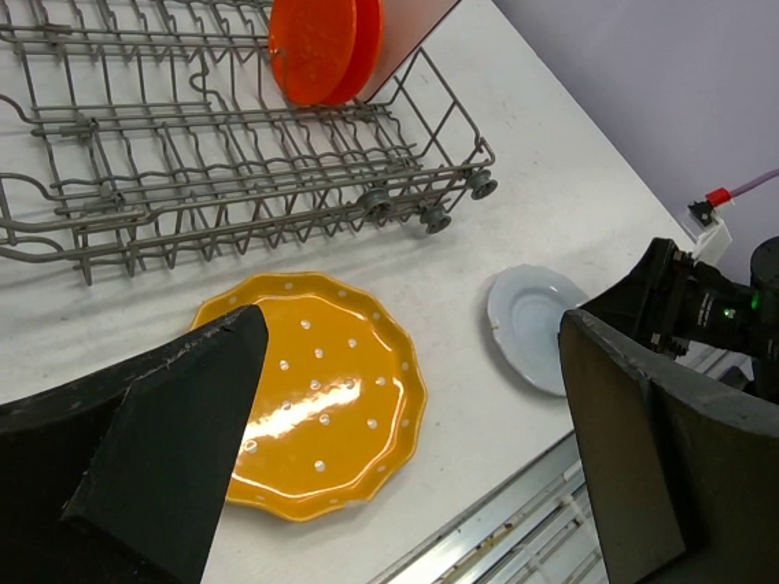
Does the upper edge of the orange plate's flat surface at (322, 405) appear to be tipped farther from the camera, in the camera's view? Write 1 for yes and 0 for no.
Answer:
1
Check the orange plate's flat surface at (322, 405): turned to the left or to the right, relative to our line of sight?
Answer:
right
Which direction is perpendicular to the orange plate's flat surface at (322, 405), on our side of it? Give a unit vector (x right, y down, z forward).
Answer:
[0.34, -0.47, -0.81]
